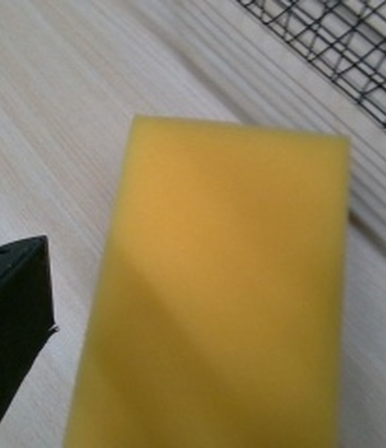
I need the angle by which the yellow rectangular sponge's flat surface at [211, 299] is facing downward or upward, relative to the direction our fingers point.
Up by 34°.
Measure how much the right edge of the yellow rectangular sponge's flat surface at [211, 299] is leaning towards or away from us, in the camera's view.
Towards by 1°.
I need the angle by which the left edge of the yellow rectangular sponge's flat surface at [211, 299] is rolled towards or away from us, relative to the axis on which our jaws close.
Away by 5°.
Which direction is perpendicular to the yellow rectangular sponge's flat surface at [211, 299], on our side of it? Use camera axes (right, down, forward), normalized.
x=-0.07, y=-0.27, z=-0.96
